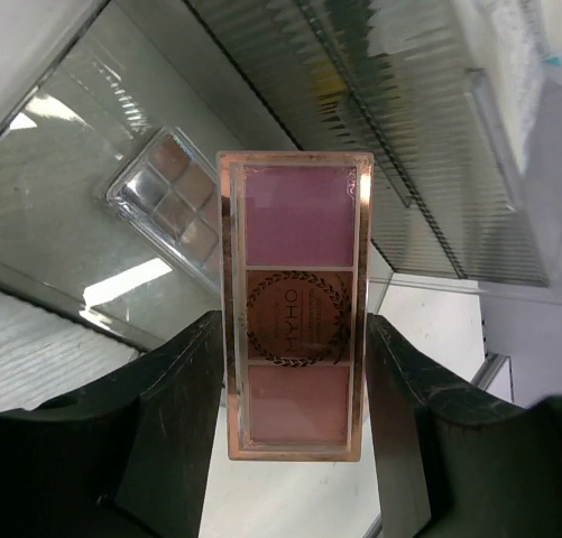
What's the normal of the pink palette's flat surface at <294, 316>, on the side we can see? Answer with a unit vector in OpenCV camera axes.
(-0.06, 0.23, -0.97)
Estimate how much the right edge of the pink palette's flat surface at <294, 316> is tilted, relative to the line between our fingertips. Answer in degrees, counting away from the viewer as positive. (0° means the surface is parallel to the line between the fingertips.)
1
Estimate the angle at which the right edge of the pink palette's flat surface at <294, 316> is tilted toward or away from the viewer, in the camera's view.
2 degrees toward
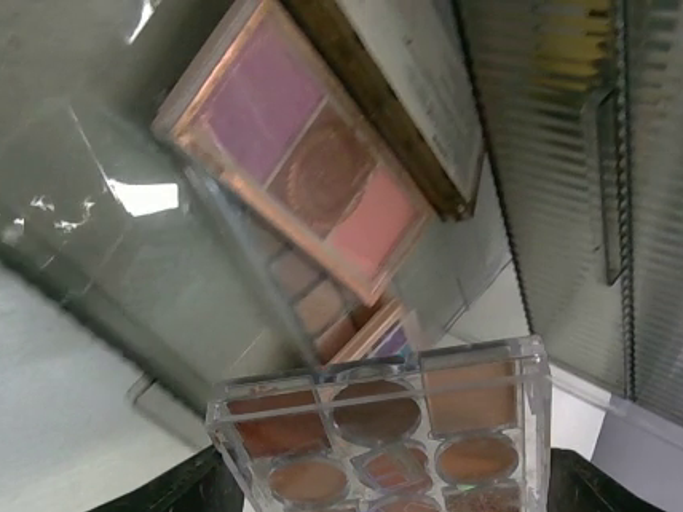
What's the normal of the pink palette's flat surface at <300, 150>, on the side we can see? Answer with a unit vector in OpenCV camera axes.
(0.62, 0.34, -0.71)
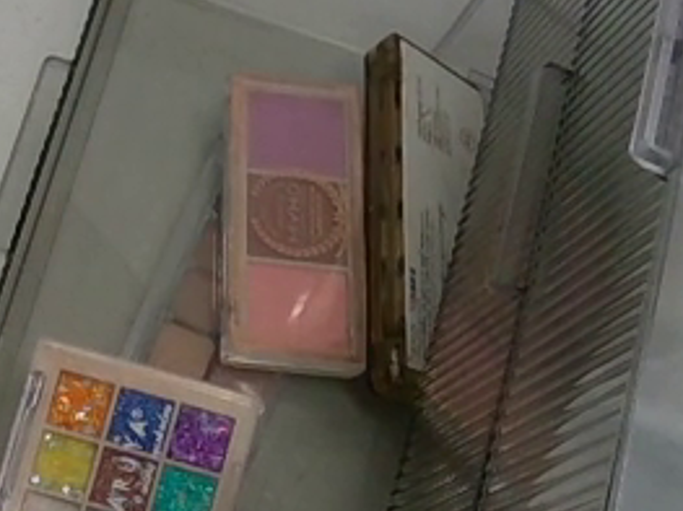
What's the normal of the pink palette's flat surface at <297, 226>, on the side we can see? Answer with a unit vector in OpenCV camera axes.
(0.31, -0.46, -0.84)
